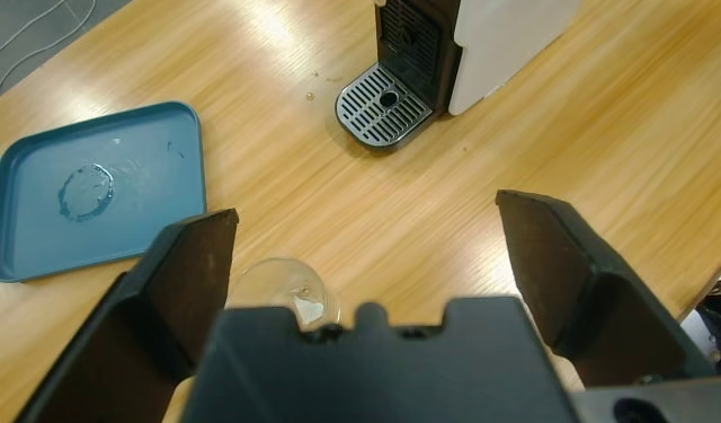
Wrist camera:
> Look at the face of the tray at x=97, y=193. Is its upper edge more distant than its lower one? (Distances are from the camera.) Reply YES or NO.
YES
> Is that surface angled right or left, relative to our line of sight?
left
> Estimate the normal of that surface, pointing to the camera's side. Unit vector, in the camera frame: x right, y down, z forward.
x=-0.09, y=-0.33, z=-0.94
